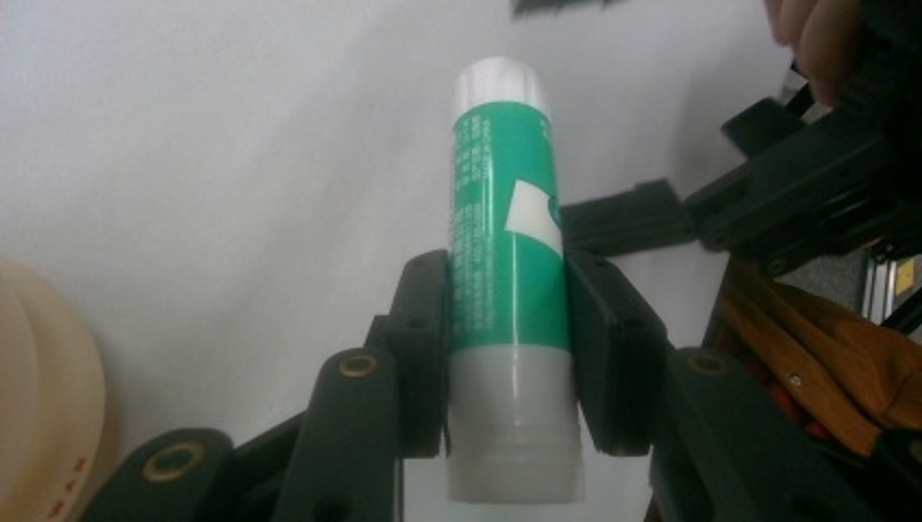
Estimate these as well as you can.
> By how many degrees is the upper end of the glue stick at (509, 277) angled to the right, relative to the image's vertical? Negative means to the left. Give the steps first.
Ends: upper (504, 58); lower (514, 502)
Result: -1
